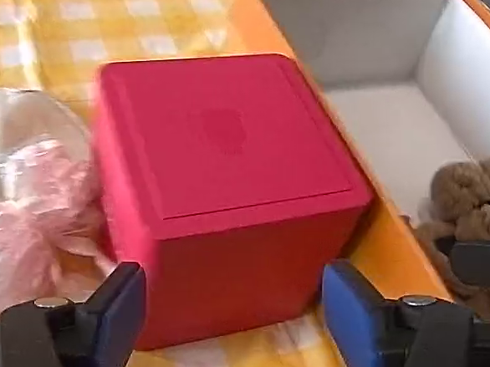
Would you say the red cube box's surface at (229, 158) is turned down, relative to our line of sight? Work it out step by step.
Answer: Normal (right, down, forward): [0.22, -0.63, -0.74]
Result: Nope.
